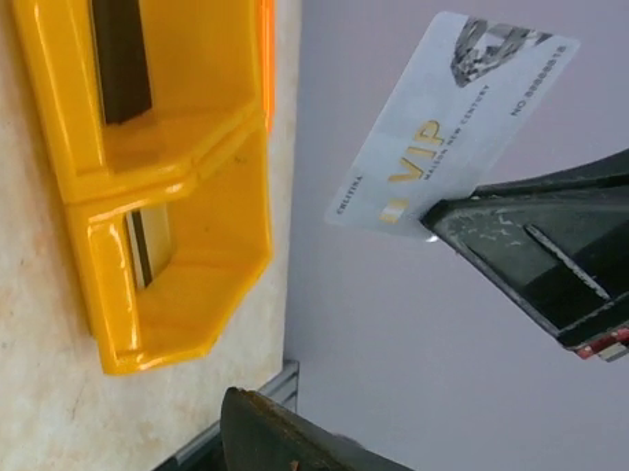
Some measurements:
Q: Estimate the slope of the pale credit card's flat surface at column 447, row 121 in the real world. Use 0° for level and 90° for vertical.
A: 64 deg
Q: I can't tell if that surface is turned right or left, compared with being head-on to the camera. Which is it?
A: right
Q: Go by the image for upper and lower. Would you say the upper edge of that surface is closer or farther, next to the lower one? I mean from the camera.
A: closer
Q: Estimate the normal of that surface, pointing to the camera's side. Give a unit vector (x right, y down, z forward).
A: (0.22, 0.55, -0.80)
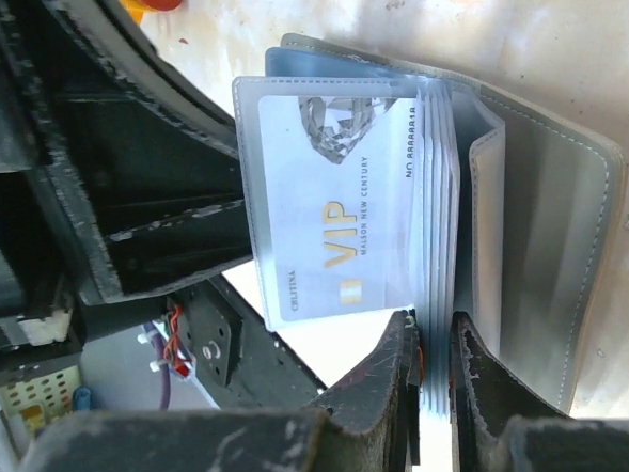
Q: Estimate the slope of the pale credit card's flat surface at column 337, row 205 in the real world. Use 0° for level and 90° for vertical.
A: 49 deg
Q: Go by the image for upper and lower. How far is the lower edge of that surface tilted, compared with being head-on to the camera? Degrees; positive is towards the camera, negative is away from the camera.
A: -23
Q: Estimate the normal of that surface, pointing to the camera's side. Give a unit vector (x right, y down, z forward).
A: (-0.05, 0.45, -0.89)
